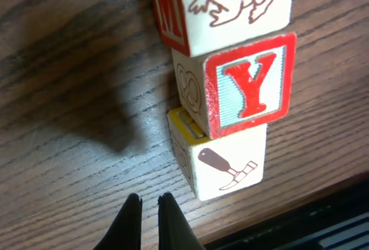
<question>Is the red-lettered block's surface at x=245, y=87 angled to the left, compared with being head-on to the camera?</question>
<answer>No</answer>
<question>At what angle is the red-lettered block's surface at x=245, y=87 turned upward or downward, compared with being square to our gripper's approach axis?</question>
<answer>Down by 4 degrees</answer>
